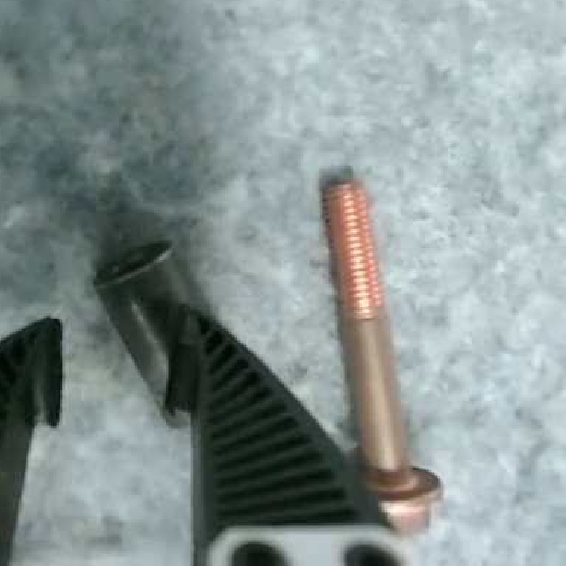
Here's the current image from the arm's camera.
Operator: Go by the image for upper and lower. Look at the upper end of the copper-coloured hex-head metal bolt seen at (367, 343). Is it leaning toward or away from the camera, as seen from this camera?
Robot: Toward
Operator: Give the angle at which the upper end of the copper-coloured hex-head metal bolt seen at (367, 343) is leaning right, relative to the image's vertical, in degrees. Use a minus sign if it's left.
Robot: -9
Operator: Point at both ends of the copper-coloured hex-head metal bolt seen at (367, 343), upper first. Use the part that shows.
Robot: (338, 172) and (398, 534)
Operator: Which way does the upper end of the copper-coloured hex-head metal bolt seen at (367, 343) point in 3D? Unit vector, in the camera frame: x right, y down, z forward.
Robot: (-0.15, -0.97, -0.17)
